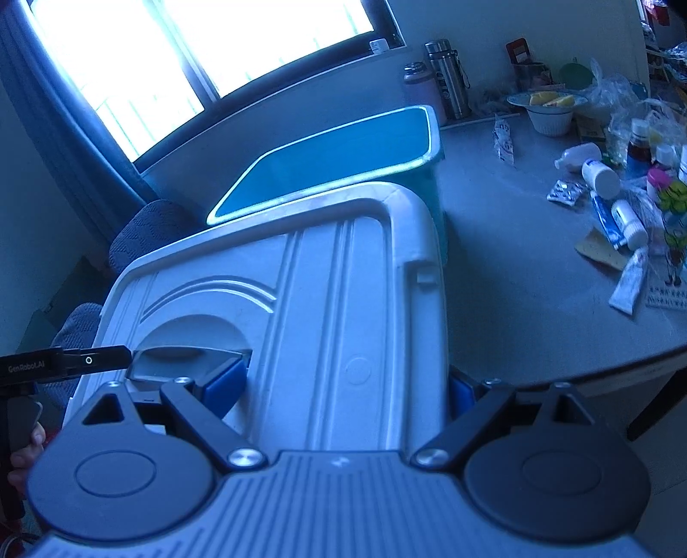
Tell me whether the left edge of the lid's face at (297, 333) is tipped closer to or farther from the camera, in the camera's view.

Farther.

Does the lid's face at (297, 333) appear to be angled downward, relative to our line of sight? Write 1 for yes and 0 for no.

0

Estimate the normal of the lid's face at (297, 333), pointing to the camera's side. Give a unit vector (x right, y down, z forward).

x=-0.37, y=-0.56, z=-0.74

